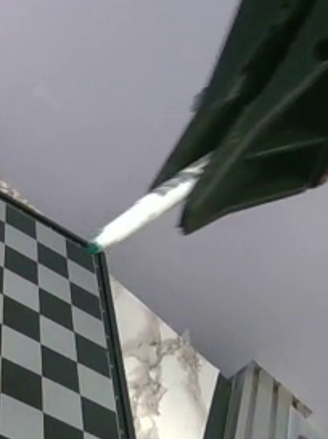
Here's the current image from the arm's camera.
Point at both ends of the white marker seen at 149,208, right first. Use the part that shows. 212,163 and 89,250
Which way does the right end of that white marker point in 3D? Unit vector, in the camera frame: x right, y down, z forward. (0.58, -0.43, 0.69)
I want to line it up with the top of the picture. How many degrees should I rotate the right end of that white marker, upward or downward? Turn it 35 deg down
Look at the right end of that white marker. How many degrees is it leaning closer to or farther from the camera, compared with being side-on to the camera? 44 deg farther
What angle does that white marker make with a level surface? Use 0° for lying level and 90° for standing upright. 28 deg
